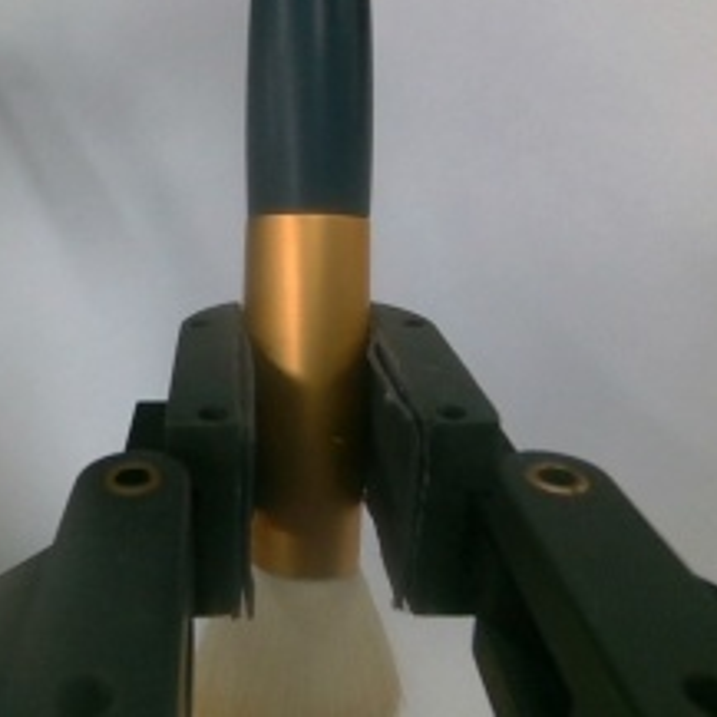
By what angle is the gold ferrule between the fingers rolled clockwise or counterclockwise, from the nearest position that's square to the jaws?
0 degrees

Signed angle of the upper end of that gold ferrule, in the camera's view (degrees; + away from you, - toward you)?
-12

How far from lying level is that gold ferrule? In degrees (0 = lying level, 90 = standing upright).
39 degrees

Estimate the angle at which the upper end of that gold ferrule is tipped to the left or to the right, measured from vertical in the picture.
To the right by 1 degree

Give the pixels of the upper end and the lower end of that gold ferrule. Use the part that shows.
311,216 and 305,577

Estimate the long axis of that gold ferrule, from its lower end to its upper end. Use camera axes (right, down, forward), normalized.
x=0.03, y=-0.99, z=-0.15

